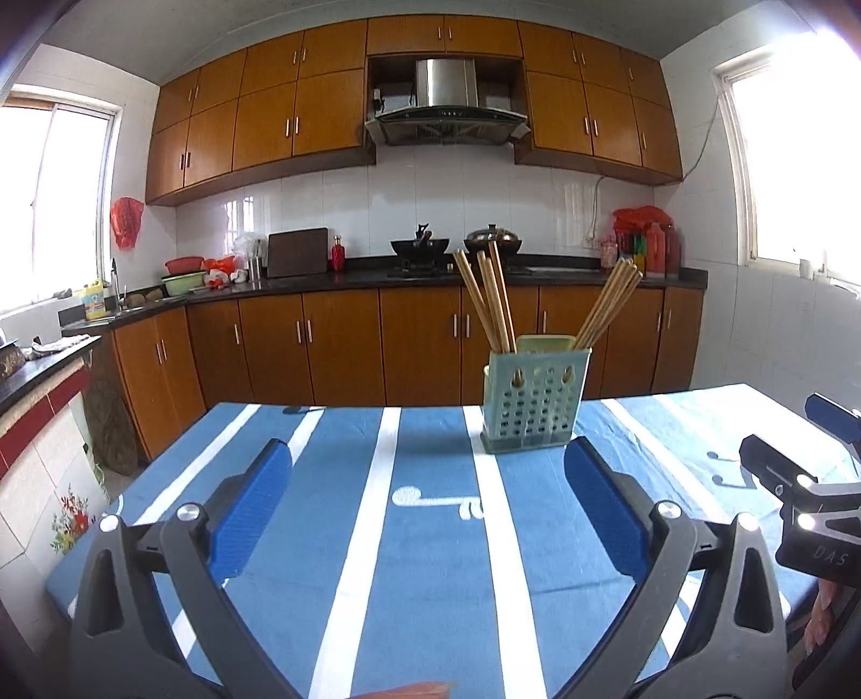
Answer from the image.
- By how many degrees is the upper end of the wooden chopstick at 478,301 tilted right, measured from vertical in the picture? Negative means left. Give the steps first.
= Ends: upper 457,250; lower 498,352
Result: -22
